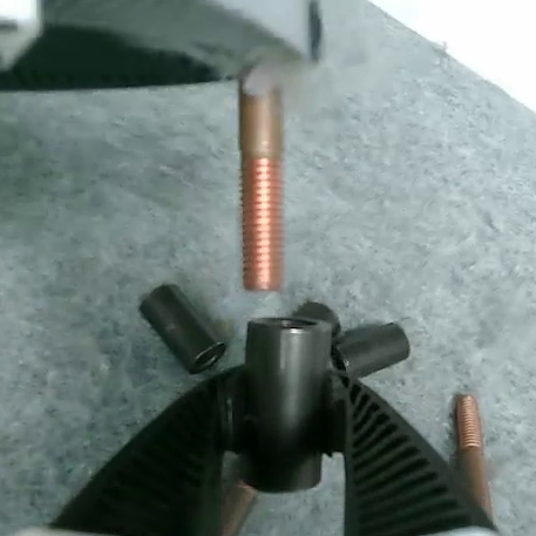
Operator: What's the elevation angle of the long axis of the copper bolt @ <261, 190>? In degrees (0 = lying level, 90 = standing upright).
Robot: 37 deg.
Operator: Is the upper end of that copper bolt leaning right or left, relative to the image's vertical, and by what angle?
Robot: Left by 1 deg.
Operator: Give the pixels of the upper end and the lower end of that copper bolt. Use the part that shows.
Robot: <258, 83> and <263, 290>
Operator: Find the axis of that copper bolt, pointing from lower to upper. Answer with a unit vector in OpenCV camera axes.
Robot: x=-0.02, y=-1.00, z=0.02
